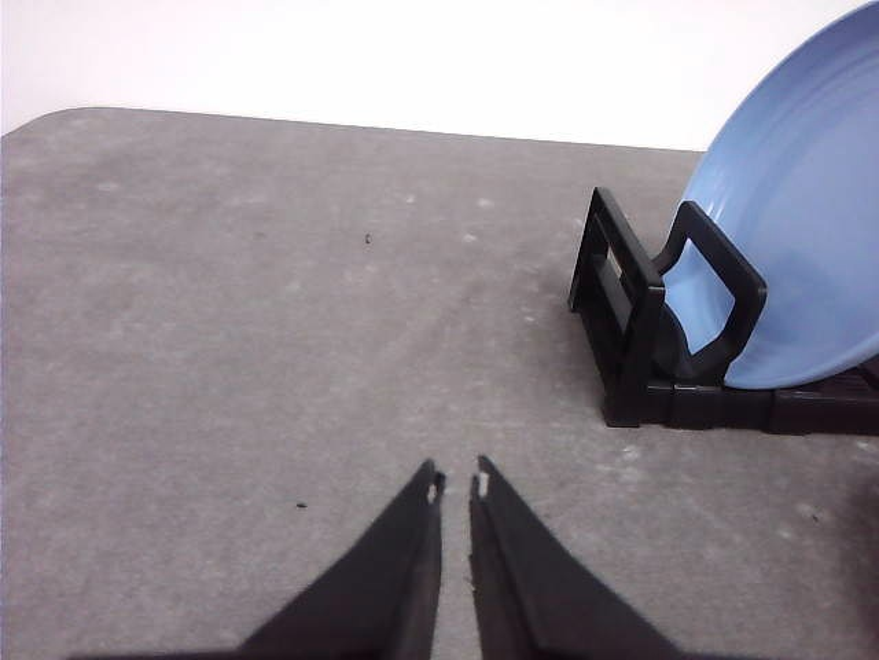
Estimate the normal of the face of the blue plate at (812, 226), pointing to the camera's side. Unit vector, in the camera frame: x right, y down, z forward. x=-0.92, y=-0.32, z=-0.24
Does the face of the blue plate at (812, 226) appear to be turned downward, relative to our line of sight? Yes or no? no
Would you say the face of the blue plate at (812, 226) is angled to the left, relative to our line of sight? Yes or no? yes
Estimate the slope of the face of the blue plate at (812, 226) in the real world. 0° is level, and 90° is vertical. 70°
